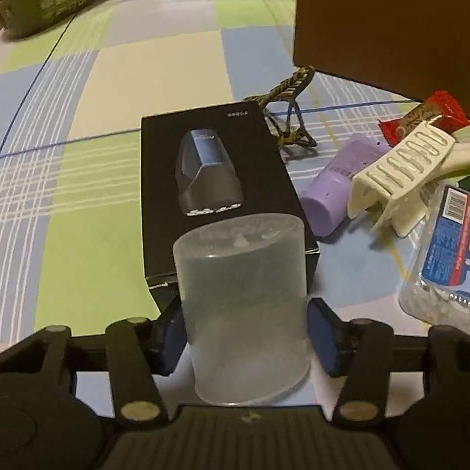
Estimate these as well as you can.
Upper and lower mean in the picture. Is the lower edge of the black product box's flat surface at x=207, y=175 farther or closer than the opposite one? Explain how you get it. Normal (right, down, forward): (-0.05, -0.61, -0.79)
Result: Closer.
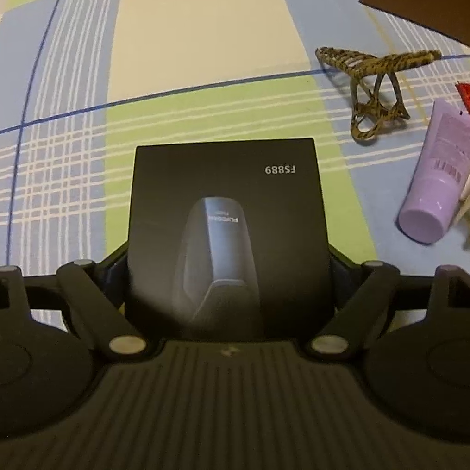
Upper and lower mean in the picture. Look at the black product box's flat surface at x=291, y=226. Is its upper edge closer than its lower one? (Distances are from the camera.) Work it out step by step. Normal (right, down, forward): (0.01, -0.16, -0.99)
Result: No.
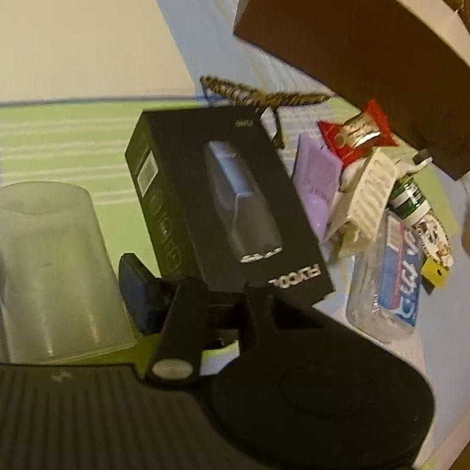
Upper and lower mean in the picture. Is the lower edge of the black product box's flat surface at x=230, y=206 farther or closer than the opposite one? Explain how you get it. Normal (right, down, forward): (0.46, -0.38, -0.80)
Result: Closer.
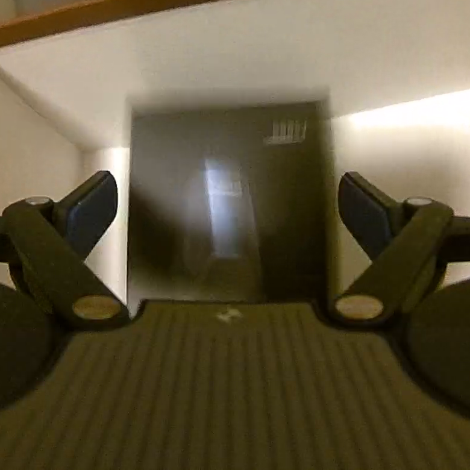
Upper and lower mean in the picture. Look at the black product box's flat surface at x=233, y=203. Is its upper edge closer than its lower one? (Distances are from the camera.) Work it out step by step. Normal (right, down, forward): (-0.13, -0.20, -0.97)
Result: No.
